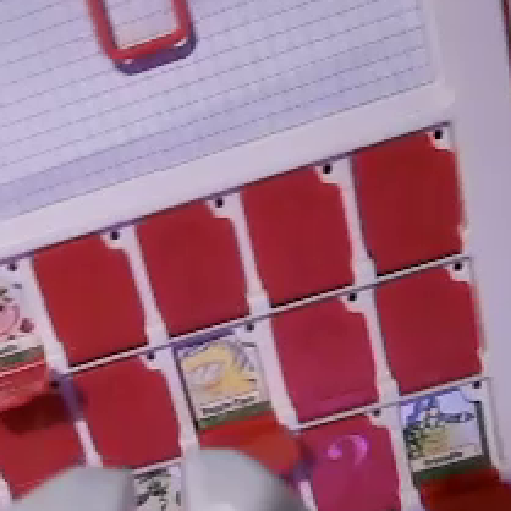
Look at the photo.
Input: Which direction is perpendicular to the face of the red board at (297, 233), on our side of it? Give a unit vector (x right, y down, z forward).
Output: x=0.21, y=0.19, z=-0.96
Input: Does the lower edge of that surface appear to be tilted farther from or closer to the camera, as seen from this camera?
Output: Farther from the camera
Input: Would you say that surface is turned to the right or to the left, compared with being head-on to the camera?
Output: To the right
